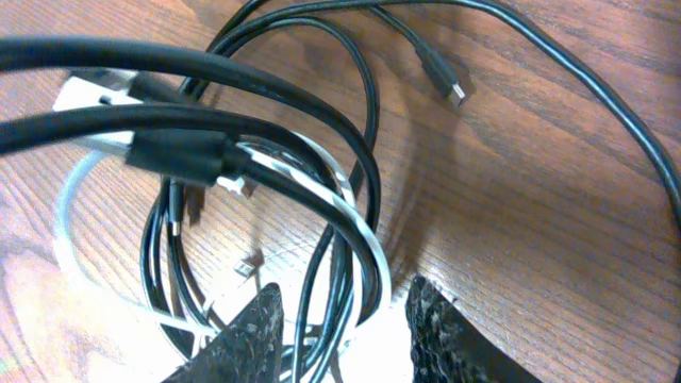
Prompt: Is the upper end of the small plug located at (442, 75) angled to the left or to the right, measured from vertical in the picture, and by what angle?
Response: 35° to the left.

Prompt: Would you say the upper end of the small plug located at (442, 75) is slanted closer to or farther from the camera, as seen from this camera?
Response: Farther from the camera.

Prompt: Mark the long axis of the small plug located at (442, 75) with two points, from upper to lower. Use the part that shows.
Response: (420, 44) and (463, 104)

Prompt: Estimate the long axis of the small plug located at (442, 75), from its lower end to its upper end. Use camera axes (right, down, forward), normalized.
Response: (-0.47, -0.85, 0.24)

